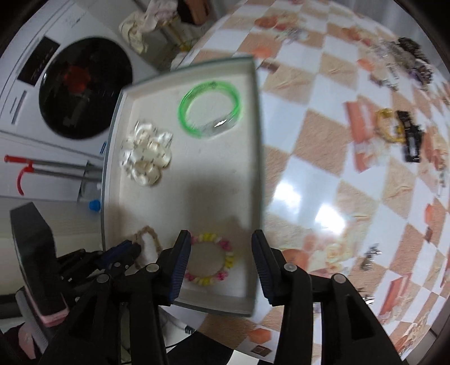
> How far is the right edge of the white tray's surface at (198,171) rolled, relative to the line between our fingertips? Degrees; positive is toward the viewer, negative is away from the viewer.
16
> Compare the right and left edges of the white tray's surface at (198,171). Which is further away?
Left.
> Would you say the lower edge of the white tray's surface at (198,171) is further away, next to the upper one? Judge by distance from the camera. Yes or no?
No.
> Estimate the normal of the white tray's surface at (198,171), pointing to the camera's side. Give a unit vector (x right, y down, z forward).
x=-0.24, y=-0.12, z=-0.96
